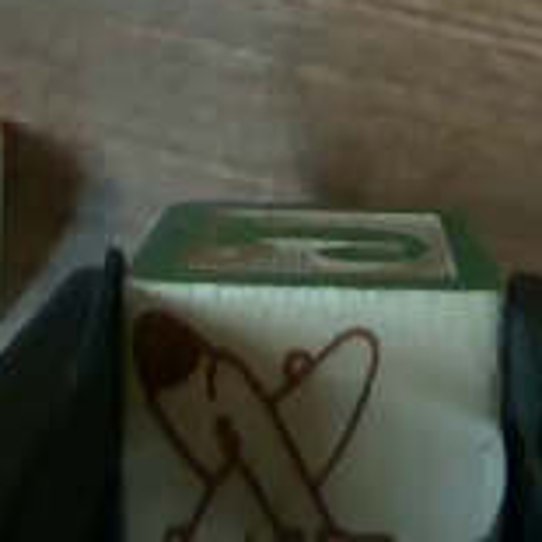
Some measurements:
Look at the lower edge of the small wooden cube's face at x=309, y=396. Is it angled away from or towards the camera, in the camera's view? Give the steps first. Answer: Normal (right, down, forward): [-0.03, 0.36, -0.93]
Result: away from the camera
